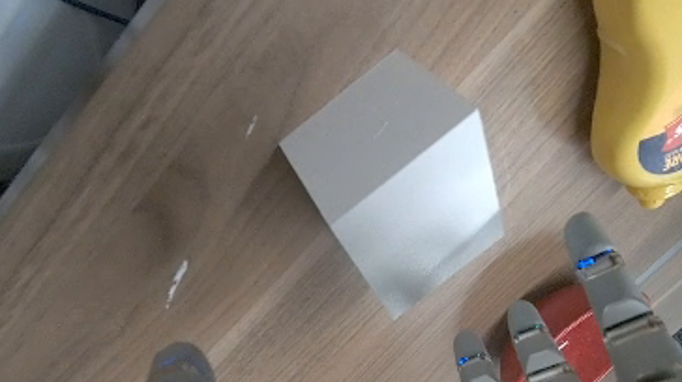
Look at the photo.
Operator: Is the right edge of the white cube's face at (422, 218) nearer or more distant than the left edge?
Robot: more distant
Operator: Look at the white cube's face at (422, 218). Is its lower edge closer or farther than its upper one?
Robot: farther
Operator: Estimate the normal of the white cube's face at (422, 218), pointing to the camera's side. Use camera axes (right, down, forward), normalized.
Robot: [0.35, 0.45, -0.82]
